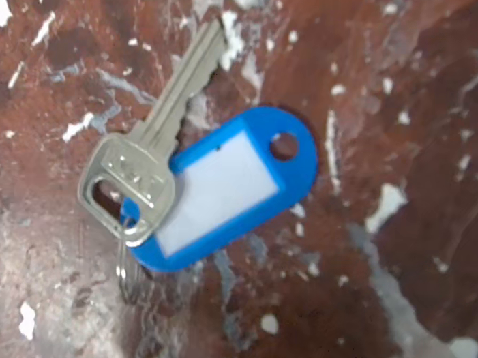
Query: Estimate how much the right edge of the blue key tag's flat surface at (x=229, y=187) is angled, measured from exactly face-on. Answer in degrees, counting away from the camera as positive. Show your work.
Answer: Normal (right, down, forward): (-0.06, 0.05, -1.00)
Result: -5
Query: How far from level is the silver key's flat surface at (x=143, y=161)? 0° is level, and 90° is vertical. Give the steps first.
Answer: Normal (right, down, forward): (-0.18, -0.07, -0.98)
Up: (-0.09, 0.05, -1.00)
Result: 9 degrees
